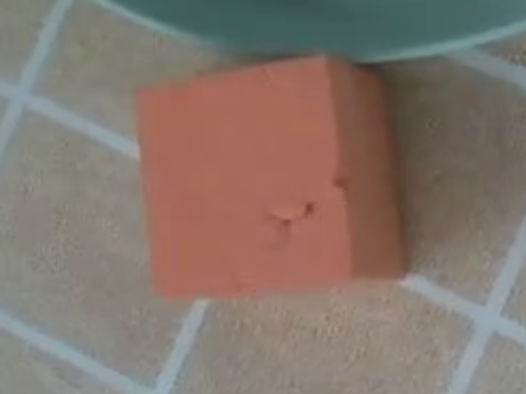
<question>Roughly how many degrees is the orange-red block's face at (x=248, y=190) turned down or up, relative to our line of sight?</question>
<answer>2° up</answer>
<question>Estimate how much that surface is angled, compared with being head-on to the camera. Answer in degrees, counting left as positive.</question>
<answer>19</answer>
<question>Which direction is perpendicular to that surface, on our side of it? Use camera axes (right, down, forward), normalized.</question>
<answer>(-0.31, -0.03, -0.95)</answer>
